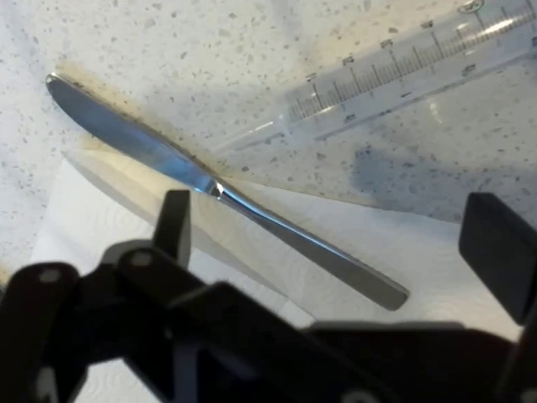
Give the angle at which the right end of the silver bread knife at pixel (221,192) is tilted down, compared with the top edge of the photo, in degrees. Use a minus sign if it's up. 31
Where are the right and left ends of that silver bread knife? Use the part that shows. (404,302) and (41,84)
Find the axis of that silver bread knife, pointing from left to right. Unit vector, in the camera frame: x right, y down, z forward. x=0.85, y=0.51, z=0.14
